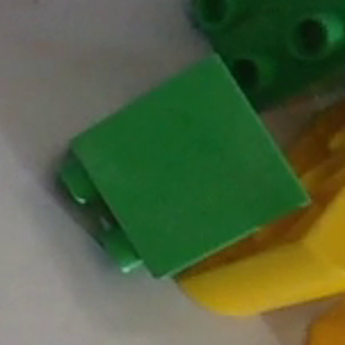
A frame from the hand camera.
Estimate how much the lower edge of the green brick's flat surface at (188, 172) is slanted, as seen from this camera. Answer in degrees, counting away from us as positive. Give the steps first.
Normal (right, down, forward): [0.02, 0.02, -1.00]
Result: 1
